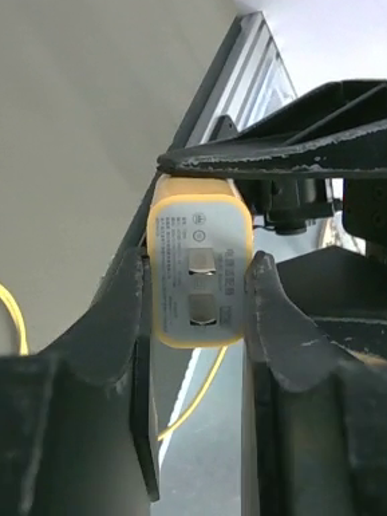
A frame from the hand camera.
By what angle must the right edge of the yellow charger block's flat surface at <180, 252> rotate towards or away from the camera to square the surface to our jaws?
Turn it 3 deg towards the camera.

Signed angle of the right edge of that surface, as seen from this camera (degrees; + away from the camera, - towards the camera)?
0

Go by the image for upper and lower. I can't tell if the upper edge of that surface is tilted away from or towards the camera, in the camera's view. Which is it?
Towards.

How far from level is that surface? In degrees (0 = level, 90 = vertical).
57 deg.

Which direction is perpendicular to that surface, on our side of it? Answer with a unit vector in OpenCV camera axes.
x=0.02, y=0.20, z=-0.98

